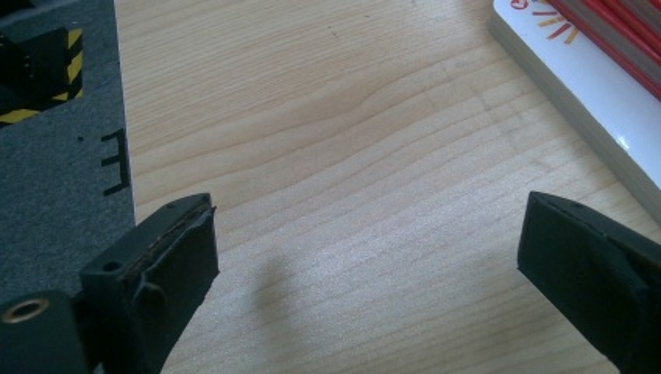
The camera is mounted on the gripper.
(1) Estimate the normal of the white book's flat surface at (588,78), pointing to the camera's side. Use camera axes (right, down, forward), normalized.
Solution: [-0.17, -0.39, -0.90]
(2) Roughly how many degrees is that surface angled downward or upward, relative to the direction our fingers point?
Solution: Upward by 41°
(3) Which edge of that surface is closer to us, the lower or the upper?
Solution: The lower edge
